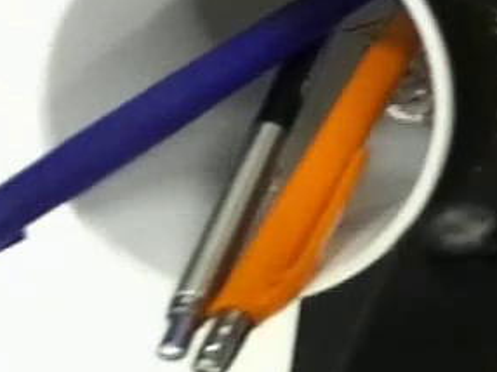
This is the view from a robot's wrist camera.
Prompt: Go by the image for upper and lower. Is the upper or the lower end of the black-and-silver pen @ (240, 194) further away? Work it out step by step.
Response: Ends: lower (165, 359); upper (309, 44)
Axis, upper to lower (right, down, forward): [-0.28, 0.76, -0.58]
Result: Upper.

